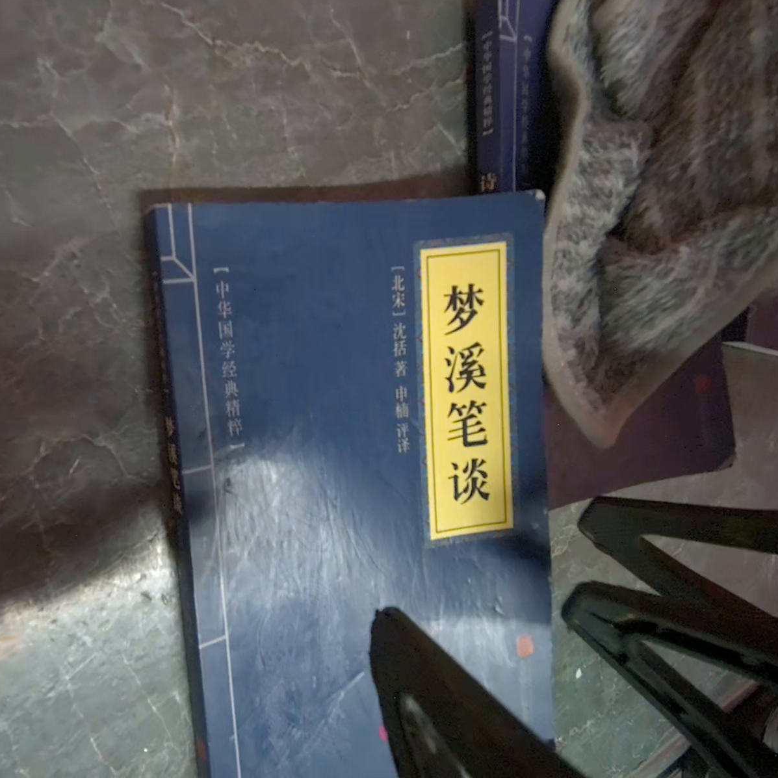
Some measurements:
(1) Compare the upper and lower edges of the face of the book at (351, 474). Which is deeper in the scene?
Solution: Lower.
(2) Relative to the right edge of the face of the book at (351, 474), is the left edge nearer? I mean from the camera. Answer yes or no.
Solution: Yes.
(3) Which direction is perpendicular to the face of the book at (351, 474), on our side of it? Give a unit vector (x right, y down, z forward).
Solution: [0.62, 0.12, -0.77]
